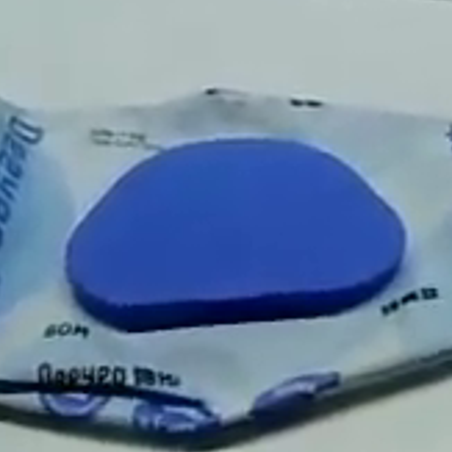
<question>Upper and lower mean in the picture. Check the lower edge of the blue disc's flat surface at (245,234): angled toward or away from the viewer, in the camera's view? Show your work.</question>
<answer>Normal (right, down, forward): (-0.05, -0.71, -0.71)
Result: toward</answer>
